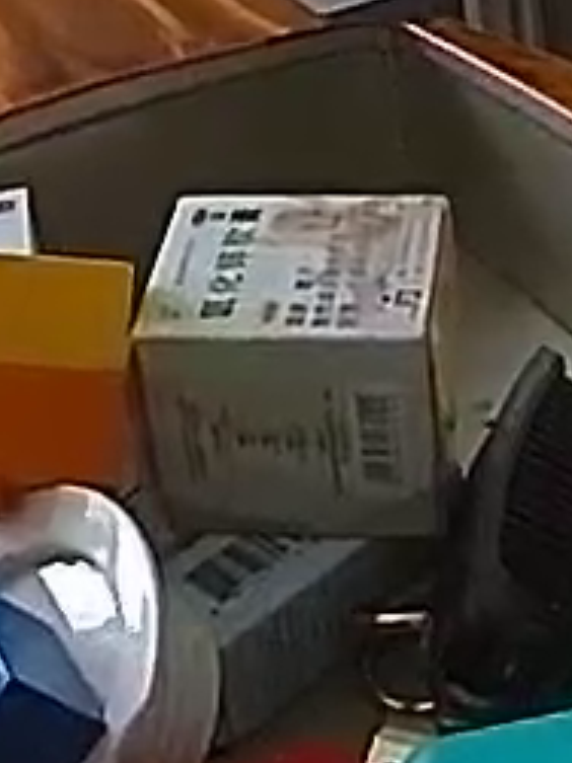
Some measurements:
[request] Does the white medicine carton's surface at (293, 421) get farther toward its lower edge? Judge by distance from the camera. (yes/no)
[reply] Yes.
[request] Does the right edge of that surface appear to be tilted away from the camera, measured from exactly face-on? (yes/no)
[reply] No.
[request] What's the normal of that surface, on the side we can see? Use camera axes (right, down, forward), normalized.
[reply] (-0.16, 0.58, -0.80)
